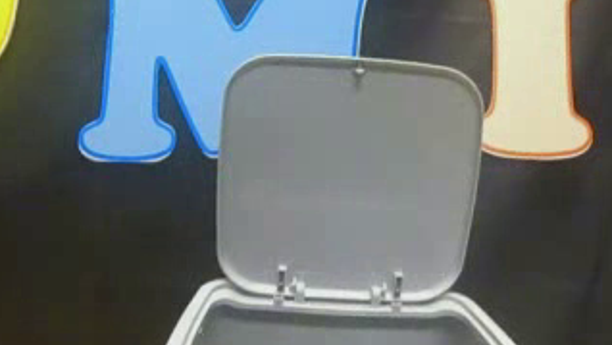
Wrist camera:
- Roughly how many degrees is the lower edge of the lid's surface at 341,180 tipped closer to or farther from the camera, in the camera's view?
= 15 degrees farther
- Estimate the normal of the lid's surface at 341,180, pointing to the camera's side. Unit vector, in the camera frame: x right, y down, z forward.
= x=0.07, y=0.25, z=-0.97
